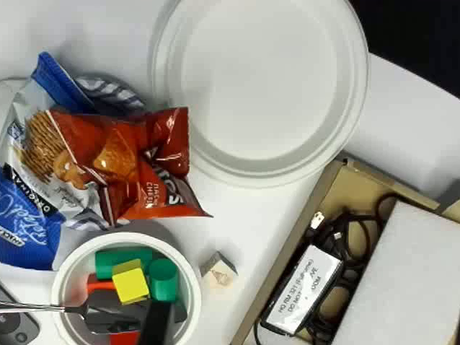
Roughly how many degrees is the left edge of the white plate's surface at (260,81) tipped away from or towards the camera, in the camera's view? 12 degrees towards.
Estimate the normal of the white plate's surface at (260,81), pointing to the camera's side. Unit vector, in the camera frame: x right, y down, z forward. (0.15, 0.18, -0.97)
